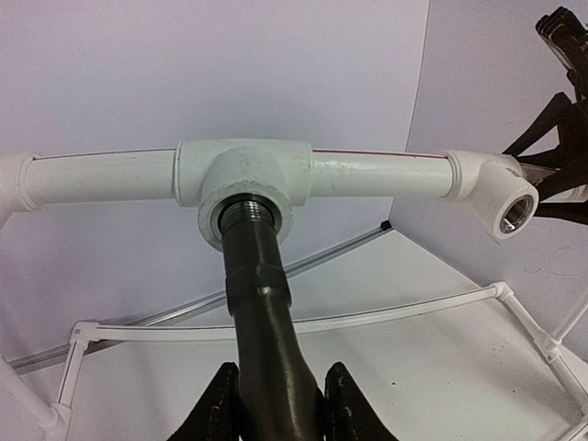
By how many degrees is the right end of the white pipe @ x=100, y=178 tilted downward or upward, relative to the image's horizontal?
4 deg up

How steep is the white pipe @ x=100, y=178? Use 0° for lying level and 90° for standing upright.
1 deg

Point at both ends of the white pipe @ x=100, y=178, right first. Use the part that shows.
x=174, y=174 and x=25, y=184

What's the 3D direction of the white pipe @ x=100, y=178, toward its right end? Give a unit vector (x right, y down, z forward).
(0.98, -0.04, 0.19)

